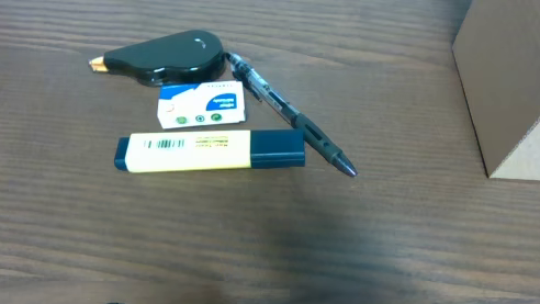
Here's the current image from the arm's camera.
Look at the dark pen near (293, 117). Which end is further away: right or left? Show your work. Ends: right (356, 174); left (225, 56)
Axis, left to right (right, down, forward): x=0.62, y=0.61, z=-0.49
Result: left
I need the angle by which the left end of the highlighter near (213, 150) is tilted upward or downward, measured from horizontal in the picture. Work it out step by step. Ends: left (113, 152); right (304, 149)
Result: down by 1°
